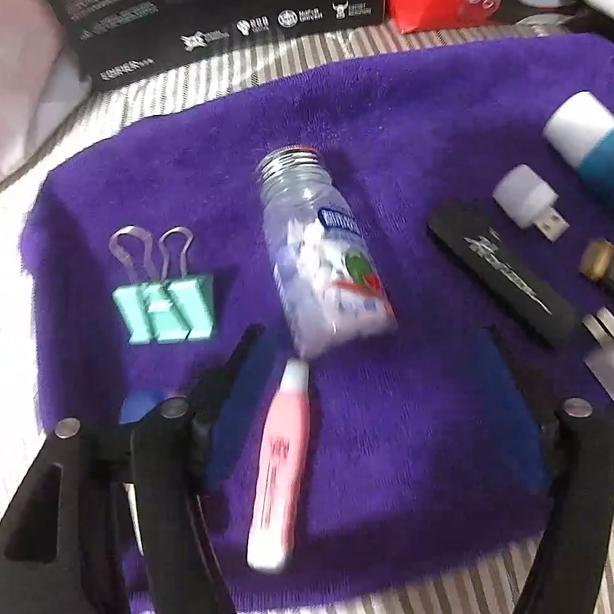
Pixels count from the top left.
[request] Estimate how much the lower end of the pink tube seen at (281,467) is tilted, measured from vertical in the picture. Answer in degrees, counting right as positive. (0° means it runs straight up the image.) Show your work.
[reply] Ends: lower (267,572); upper (298,359)
Result: -8
